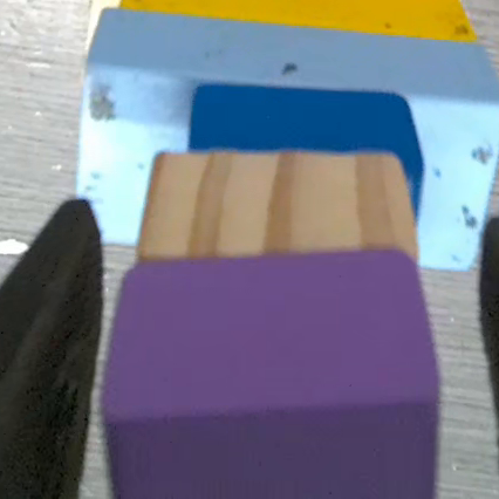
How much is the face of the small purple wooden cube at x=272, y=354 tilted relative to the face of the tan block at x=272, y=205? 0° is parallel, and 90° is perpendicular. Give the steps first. Normal (right, down, forward): [0.01, -0.67, -0.74]
Other normal: [0.03, -0.74, -0.67]
Result: 6 deg
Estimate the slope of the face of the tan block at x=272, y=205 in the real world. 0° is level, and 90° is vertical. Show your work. Normal (right, down, forward): [0.03, -0.74, -0.67]
Up: [-0.03, 0.72, -0.70]
Result: 86 deg
